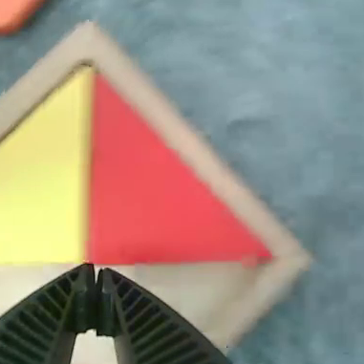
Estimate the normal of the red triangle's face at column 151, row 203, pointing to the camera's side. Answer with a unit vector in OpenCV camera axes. (0.21, -0.05, -0.98)
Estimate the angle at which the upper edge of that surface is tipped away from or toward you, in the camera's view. 0 degrees
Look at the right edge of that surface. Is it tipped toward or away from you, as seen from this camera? Away from me
